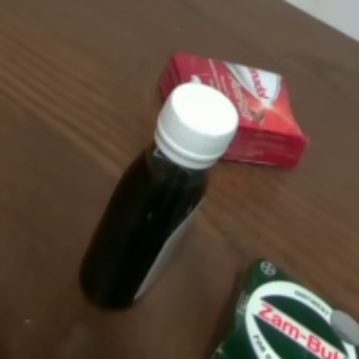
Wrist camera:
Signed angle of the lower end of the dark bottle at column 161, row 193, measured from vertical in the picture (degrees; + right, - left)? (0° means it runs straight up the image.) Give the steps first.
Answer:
Ends: lower column 97, row 305; upper column 219, row 92
Result: -30
